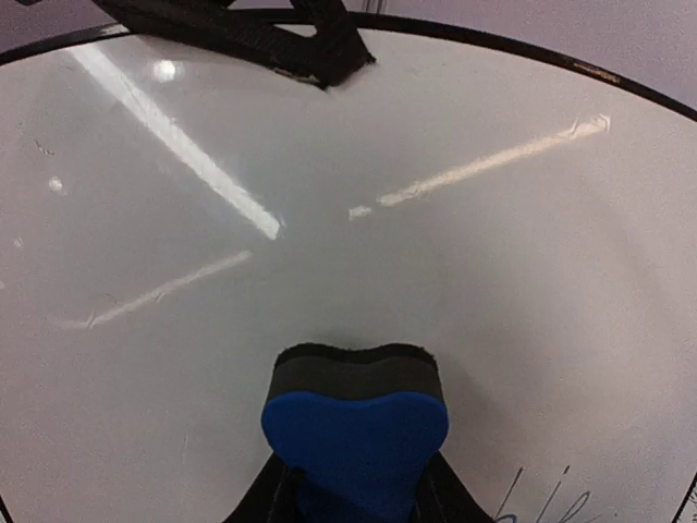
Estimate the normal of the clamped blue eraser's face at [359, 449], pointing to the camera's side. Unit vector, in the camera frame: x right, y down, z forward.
[-0.02, 0.27, -0.96]
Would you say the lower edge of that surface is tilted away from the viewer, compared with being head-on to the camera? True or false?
True.
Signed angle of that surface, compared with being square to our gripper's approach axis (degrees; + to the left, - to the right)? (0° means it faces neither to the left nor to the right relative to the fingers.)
1
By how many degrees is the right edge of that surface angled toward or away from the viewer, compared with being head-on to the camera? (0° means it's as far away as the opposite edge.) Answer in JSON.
{"direction": "none", "degrees": 0}
